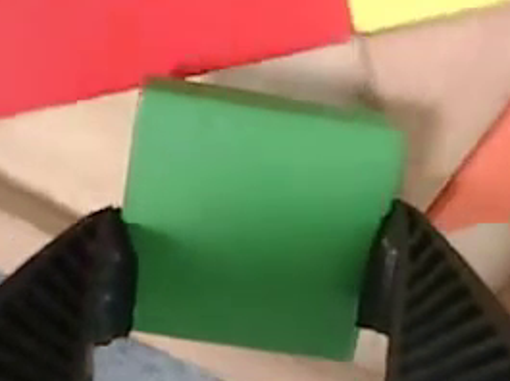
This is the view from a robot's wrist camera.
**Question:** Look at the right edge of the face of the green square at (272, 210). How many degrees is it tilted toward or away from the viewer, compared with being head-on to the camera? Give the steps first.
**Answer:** Normal (right, down, forward): x=0.09, y=0.27, z=-0.96
Result: 7° away from the viewer.

